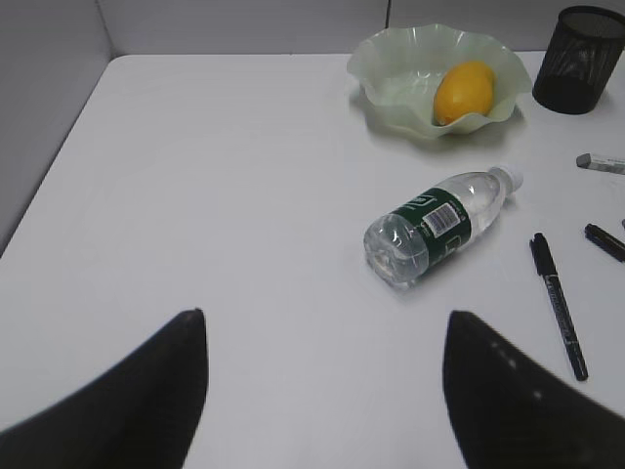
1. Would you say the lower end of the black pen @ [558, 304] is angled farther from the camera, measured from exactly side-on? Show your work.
Ends: lower [583, 380]; upper [535, 233]
Axis, upper to lower (right, down, forward): x=-0.06, y=0.77, z=-0.63
Result: No.
